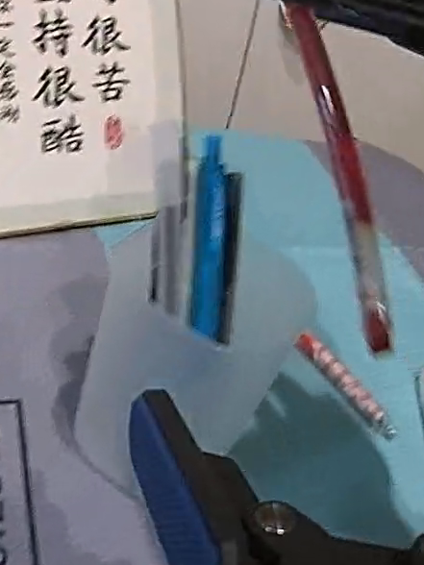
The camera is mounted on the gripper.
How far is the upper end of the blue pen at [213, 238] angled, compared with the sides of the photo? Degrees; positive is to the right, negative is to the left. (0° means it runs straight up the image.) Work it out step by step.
Ends: upper [216, 134]; lower [206, 342]
Result: 3
